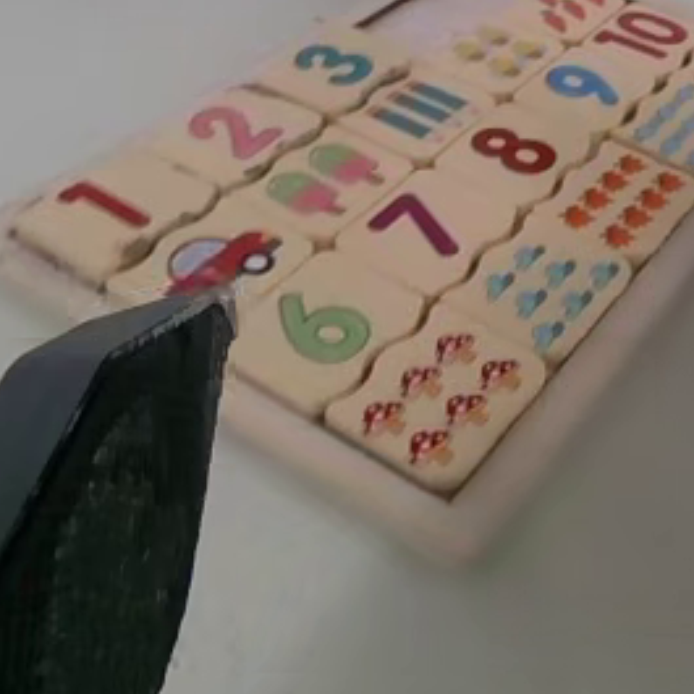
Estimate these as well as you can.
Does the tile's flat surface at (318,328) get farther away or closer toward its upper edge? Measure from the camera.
farther away

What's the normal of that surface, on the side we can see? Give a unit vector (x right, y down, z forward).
(-0.01, -0.67, -0.75)

